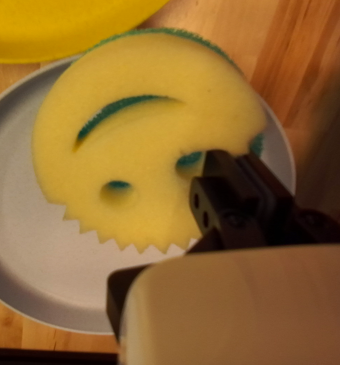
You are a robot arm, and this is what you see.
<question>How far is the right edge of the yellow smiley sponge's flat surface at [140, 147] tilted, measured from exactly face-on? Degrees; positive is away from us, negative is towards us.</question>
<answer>6</answer>
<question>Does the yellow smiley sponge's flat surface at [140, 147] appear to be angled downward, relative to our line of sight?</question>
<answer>Yes.</answer>
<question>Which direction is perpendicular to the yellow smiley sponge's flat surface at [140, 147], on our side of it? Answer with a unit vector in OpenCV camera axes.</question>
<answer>[0.16, 0.51, -0.85]</answer>
